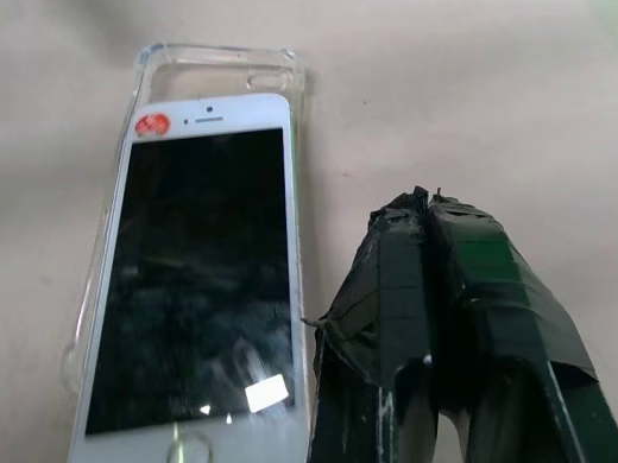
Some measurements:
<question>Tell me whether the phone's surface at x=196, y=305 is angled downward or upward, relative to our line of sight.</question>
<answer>Upward.</answer>
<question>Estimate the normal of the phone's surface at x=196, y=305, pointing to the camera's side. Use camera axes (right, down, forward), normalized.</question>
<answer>x=-0.06, y=-0.40, z=-0.92</answer>
